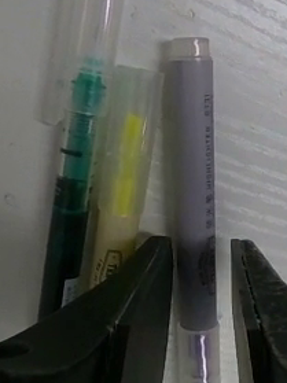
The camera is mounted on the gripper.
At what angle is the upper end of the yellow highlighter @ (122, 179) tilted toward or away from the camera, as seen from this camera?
toward the camera by 5 degrees

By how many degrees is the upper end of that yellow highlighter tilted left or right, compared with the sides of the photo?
right by 10 degrees

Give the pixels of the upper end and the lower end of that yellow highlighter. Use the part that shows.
(141, 69) and (104, 289)

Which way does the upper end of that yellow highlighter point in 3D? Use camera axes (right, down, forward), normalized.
(0.17, -0.98, -0.10)

